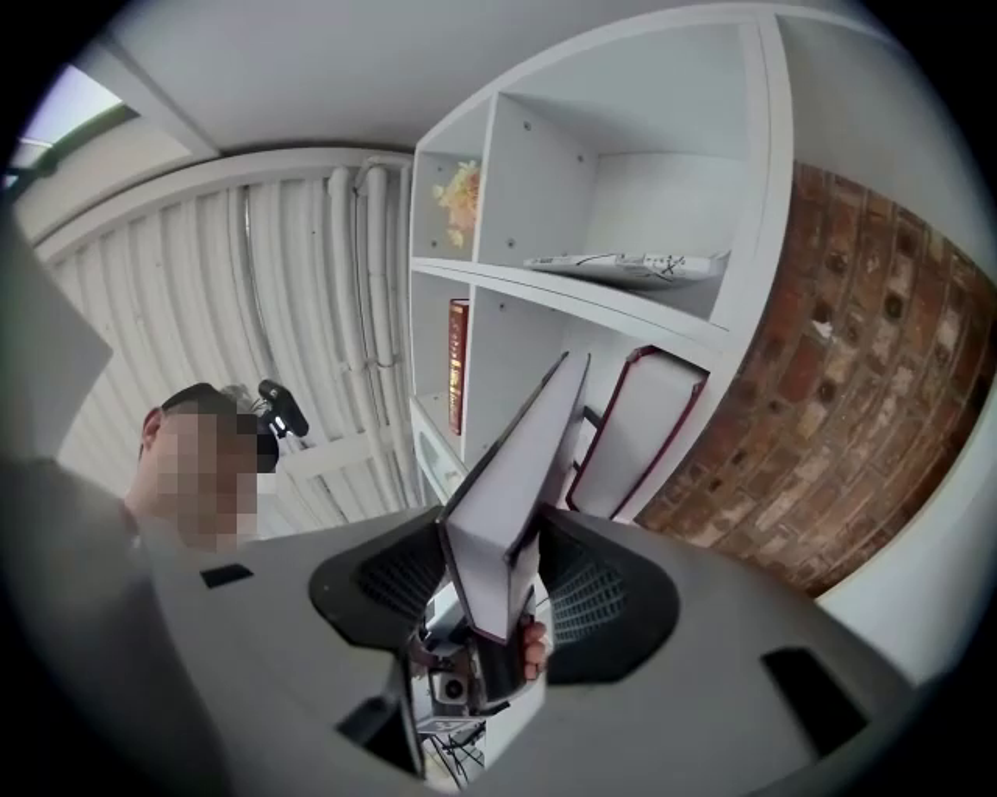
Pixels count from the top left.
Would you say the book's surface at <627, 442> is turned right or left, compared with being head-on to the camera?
Left.
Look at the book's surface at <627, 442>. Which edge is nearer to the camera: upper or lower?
The upper edge.
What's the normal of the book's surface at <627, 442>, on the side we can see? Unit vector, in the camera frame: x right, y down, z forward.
x=-0.80, y=0.23, z=-0.56
